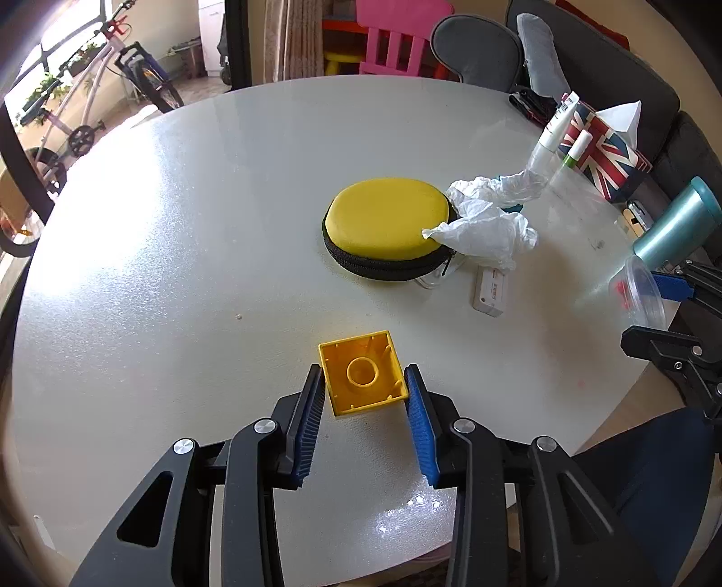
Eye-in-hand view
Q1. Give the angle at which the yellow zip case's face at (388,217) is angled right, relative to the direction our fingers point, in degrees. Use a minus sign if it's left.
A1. -9

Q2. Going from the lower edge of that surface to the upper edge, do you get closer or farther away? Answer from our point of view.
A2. farther away

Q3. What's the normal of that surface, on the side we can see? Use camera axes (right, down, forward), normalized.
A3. [-0.11, -0.51, -0.85]

